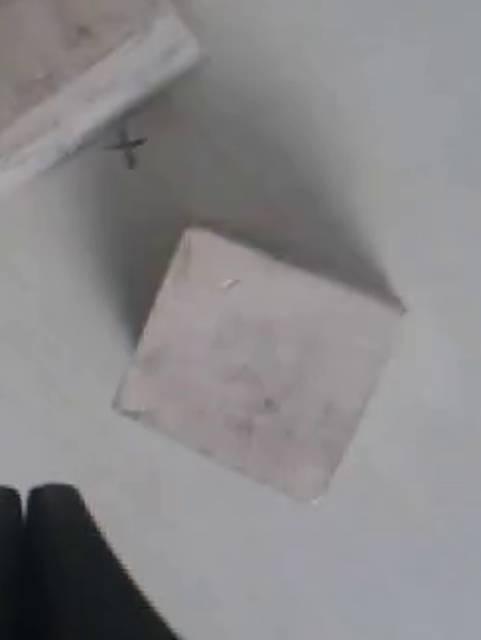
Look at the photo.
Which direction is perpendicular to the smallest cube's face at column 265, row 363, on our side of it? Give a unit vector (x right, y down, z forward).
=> [-0.04, 0.11, -0.99]
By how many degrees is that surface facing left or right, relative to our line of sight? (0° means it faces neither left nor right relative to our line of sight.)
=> 1° left
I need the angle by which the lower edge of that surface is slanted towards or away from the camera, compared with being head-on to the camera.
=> 9° away
